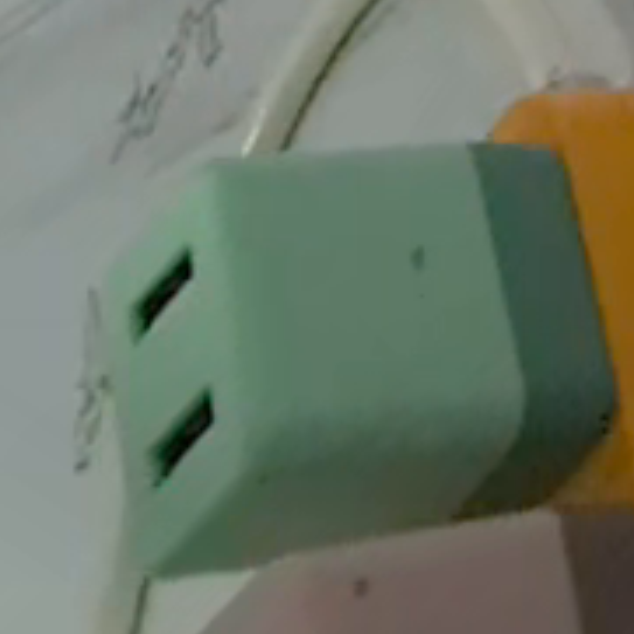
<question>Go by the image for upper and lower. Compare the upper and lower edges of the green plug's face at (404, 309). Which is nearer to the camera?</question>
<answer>lower</answer>
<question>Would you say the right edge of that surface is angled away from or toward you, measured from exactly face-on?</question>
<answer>away</answer>
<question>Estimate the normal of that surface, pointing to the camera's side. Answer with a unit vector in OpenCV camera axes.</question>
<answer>(0.43, -0.51, -0.74)</answer>
